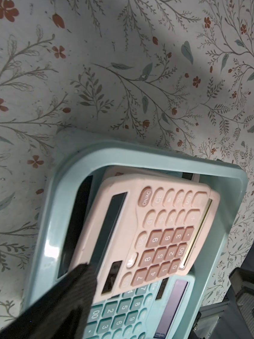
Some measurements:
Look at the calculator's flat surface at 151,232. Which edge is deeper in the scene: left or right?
right
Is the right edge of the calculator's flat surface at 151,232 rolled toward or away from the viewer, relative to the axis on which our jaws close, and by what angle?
40° away
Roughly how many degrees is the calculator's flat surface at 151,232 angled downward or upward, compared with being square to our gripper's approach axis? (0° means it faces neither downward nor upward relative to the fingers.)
1° up
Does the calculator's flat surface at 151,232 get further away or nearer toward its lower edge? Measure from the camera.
further away
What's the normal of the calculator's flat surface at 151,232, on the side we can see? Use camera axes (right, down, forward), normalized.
[0.42, 0.37, -0.83]
